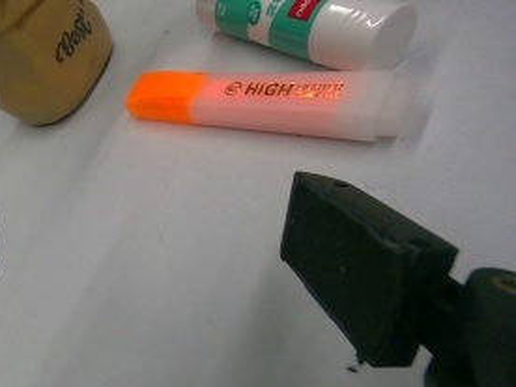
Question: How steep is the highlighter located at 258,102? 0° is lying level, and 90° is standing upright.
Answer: 1°

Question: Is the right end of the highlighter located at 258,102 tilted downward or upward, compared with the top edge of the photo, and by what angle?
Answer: Down by 2°

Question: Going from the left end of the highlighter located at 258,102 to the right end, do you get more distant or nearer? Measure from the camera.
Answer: Nearer

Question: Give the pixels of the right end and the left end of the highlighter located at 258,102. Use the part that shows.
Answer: 417,108 and 126,97

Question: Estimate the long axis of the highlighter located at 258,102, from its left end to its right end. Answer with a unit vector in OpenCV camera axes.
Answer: [0.90, 0.19, -0.38]

